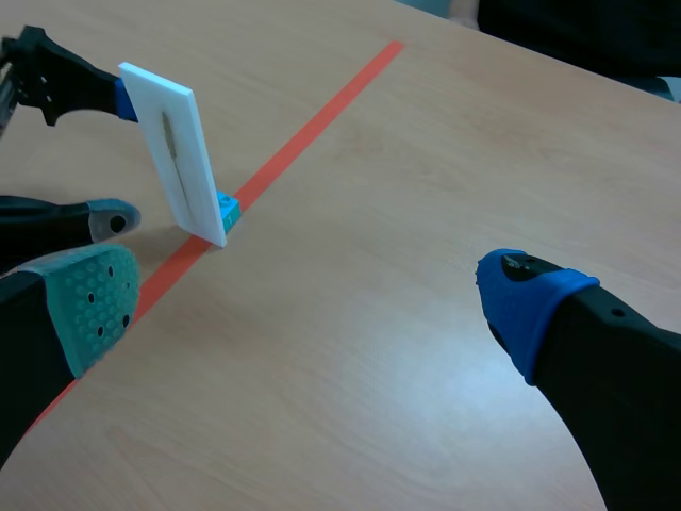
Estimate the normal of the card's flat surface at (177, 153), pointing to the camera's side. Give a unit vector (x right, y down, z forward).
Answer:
x=-0.45, y=0.71, z=-0.53
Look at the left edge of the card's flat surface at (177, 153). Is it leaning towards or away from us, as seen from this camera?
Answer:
away from us
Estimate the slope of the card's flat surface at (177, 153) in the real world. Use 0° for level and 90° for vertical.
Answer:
89°
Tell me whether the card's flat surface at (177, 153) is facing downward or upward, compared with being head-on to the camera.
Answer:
downward
